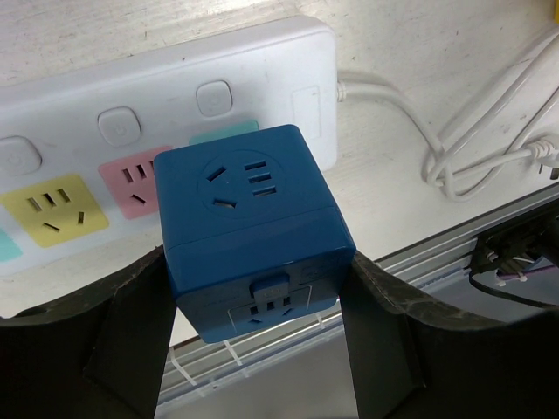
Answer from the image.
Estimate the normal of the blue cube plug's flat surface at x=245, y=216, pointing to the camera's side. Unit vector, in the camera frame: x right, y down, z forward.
(0.00, -0.52, -0.85)

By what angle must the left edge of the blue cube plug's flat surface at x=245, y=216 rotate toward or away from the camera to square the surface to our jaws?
0 deg

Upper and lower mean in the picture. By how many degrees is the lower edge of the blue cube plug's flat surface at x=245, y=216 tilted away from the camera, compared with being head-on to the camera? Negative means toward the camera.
-31

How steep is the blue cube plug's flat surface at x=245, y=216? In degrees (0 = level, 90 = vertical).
73 deg

